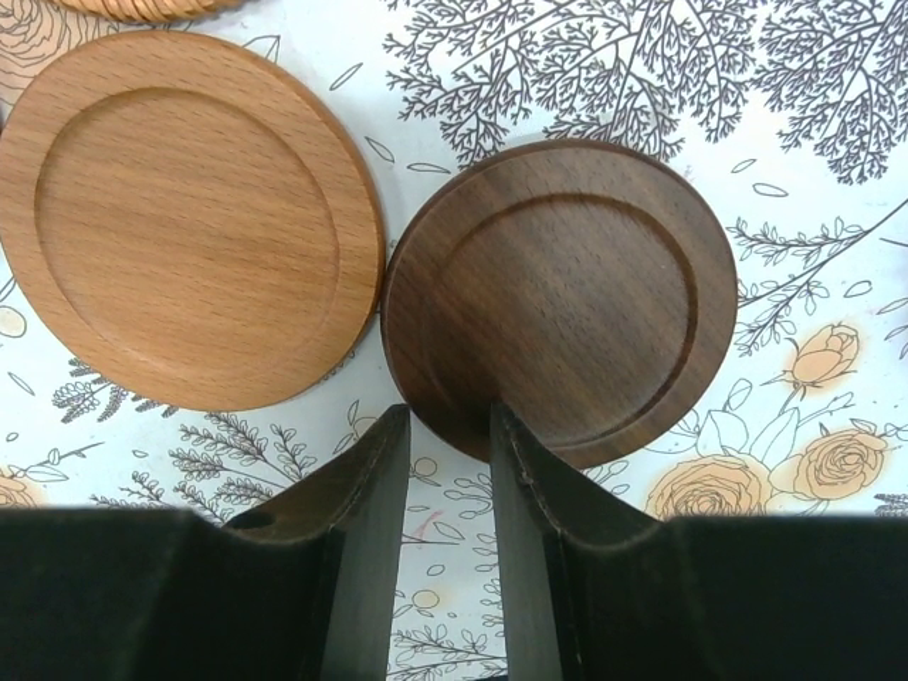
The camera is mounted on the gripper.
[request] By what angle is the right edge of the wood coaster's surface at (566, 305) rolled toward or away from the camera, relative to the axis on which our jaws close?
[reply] Away by 2 degrees
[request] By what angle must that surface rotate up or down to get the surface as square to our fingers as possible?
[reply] Turn it down by 25 degrees
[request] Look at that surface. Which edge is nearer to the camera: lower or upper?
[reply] Upper
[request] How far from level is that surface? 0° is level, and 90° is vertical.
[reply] 1 degree
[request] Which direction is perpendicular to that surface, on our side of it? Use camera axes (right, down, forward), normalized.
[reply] (0.02, 0.41, -0.91)
